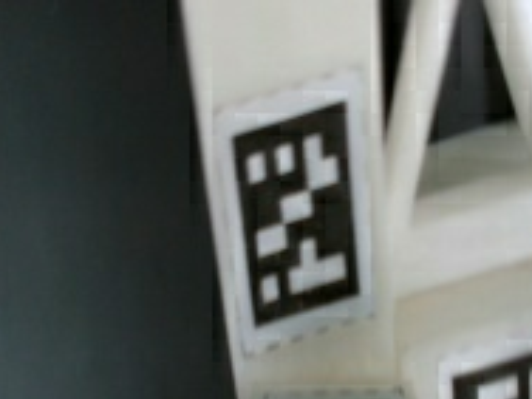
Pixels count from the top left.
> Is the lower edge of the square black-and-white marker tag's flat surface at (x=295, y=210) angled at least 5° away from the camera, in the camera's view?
yep
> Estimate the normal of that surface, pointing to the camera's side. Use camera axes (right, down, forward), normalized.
[-0.05, 0.23, -0.97]
